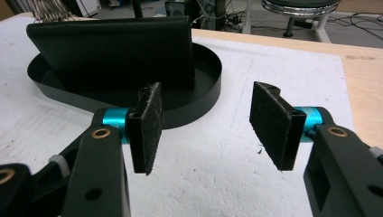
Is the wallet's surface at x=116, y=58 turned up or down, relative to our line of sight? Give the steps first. Normal (right, down, forward): [-0.06, 0.71, -0.70]
Result: down
